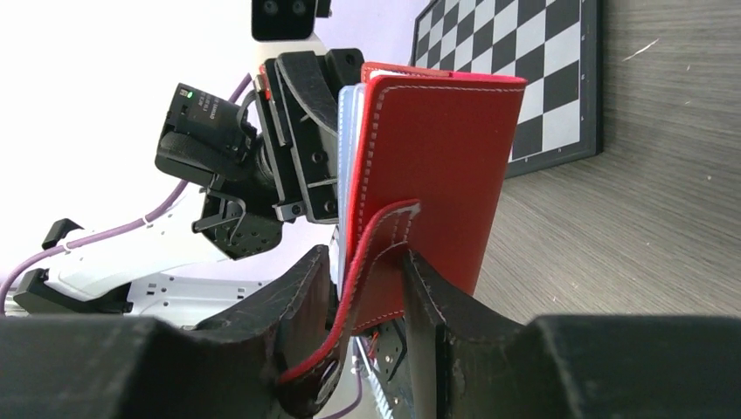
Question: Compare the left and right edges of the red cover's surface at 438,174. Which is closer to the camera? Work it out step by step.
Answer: Normal (right, down, forward): x=0.38, y=0.43, z=-0.82
Result: left

